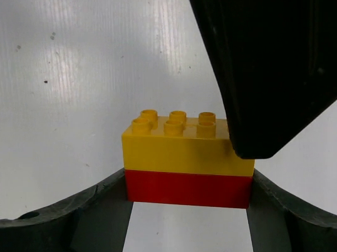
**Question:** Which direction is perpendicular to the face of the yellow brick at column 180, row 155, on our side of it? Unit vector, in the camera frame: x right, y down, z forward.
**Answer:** x=-0.17, y=0.35, z=-0.92

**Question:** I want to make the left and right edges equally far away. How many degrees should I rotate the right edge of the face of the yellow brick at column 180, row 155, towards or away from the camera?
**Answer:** Turn it 8° away from the camera.

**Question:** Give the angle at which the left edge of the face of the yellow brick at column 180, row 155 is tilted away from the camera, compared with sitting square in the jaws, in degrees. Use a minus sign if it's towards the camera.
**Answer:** 3

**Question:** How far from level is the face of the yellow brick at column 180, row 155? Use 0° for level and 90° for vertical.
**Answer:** 26°.

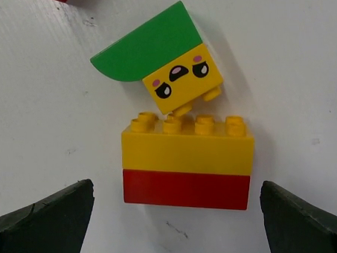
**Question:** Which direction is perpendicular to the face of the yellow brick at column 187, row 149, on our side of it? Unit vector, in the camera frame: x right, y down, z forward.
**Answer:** x=-0.12, y=0.22, z=-0.97

